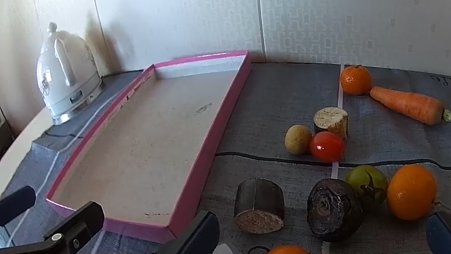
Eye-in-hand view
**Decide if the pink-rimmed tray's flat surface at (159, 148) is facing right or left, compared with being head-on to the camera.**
left

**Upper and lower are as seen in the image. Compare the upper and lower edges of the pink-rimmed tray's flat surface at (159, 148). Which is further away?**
upper

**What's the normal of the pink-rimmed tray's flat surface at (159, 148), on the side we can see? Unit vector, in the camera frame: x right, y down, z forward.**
x=-0.24, y=-0.78, z=-0.57

